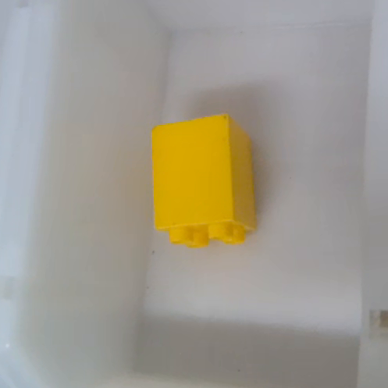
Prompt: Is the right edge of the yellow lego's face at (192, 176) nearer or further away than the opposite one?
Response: nearer

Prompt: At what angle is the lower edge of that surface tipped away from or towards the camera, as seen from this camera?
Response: towards by 12 deg

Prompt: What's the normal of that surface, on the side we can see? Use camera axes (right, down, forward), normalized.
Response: (-0.35, -0.17, -0.92)

